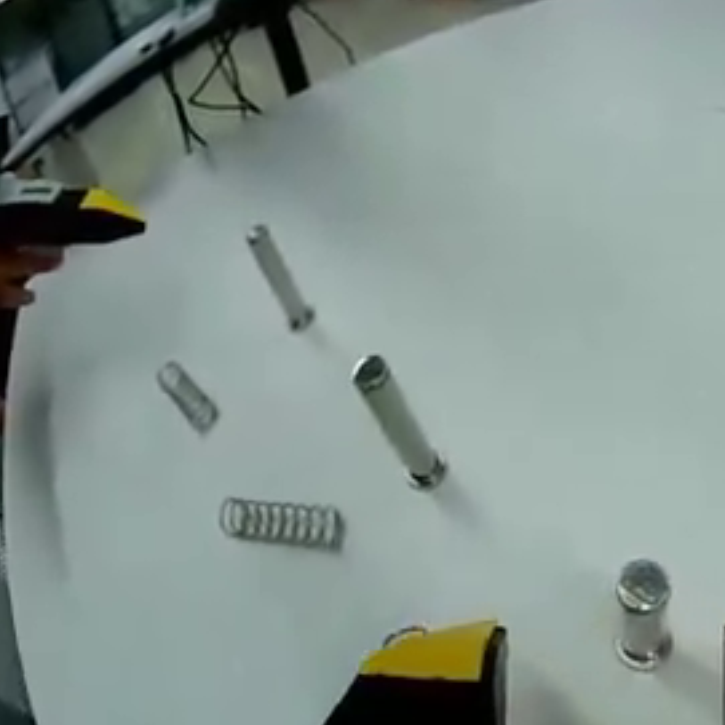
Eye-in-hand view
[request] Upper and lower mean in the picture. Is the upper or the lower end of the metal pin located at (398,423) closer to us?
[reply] upper
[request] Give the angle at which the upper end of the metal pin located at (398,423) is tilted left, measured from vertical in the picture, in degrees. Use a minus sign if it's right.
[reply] 31
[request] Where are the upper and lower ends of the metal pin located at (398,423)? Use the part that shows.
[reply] (362,360) and (436,485)
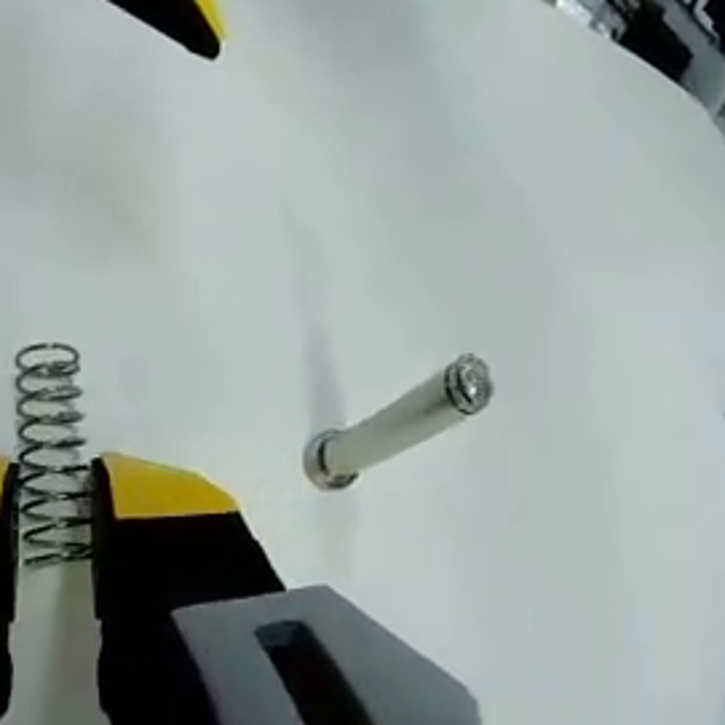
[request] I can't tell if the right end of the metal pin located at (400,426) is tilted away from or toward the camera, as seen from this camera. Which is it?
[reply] toward
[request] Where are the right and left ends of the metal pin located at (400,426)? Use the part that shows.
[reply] (490,372) and (306,472)
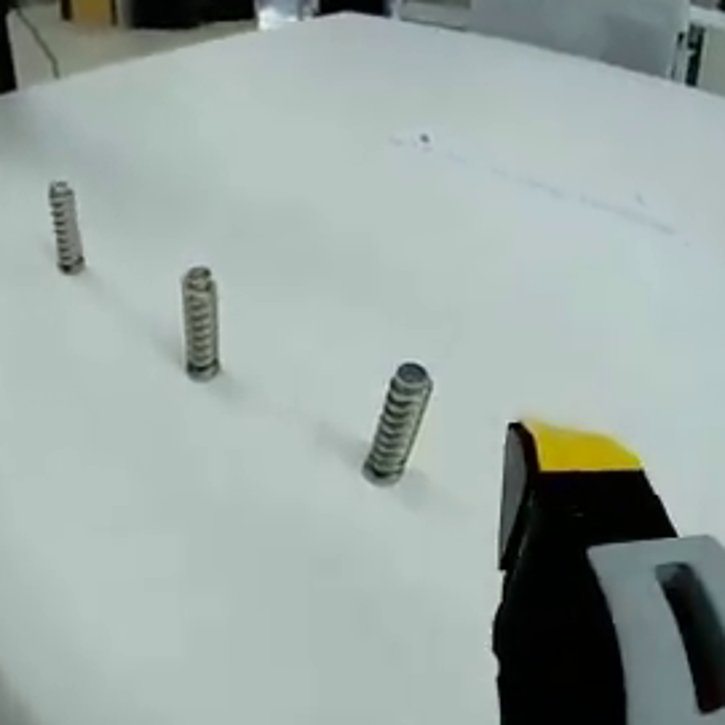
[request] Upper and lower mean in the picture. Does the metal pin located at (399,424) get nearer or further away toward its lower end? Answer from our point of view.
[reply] further away
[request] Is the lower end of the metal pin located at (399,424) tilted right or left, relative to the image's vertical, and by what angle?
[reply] left by 19 degrees
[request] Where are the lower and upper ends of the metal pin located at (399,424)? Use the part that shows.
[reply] (377,483) and (419,364)
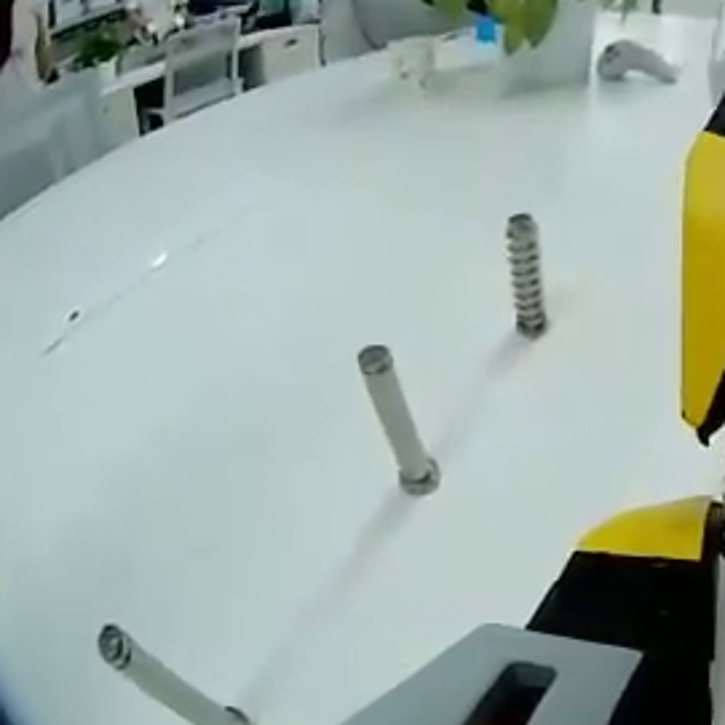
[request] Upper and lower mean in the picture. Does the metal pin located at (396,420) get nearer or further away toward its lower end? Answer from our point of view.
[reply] further away
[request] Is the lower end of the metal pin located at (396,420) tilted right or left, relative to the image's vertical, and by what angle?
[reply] right by 21 degrees
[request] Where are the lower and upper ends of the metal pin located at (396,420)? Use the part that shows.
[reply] (427,493) and (369,345)
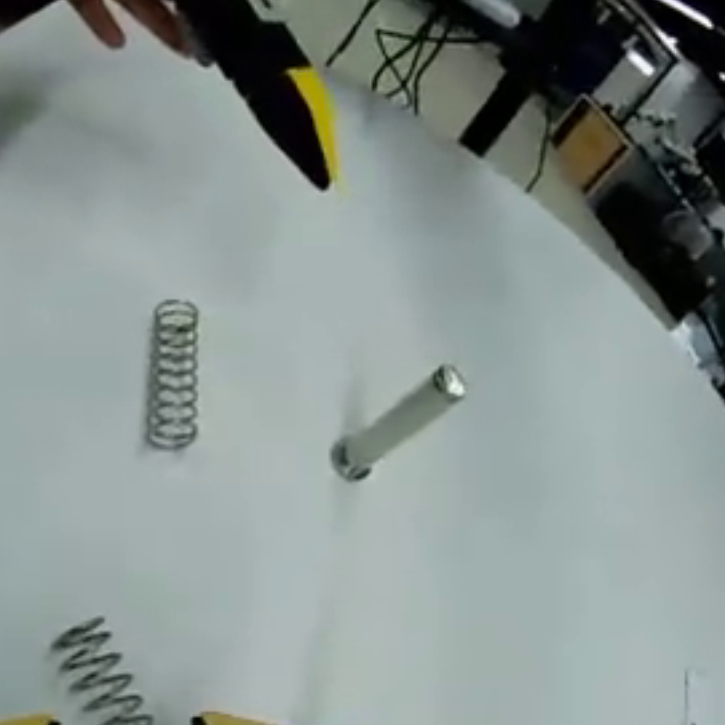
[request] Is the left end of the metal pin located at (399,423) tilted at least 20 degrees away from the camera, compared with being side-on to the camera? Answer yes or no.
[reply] yes
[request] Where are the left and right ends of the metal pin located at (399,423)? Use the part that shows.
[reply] (336,470) and (461,375)
